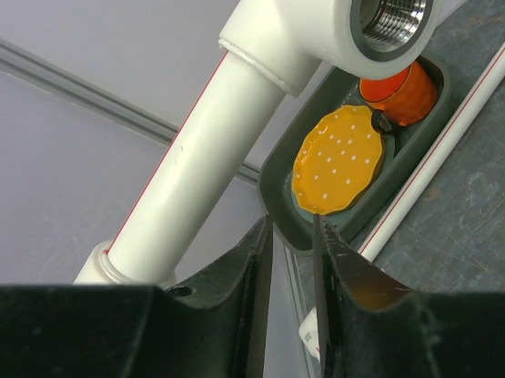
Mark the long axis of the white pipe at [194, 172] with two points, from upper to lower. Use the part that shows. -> [257, 69] and [127, 284]
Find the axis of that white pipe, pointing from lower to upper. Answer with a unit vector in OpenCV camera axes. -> [0.52, -0.81, -0.26]
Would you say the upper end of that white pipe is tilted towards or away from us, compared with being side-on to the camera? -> towards
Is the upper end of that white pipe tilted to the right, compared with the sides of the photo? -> yep
